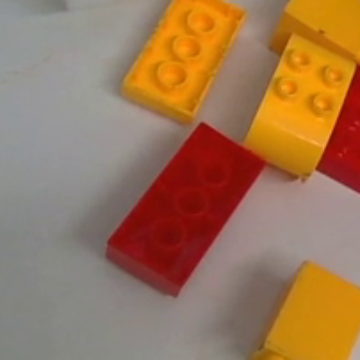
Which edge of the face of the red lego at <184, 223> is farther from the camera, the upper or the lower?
the upper edge
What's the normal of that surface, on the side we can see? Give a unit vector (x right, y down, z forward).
(0.18, -0.33, -0.93)
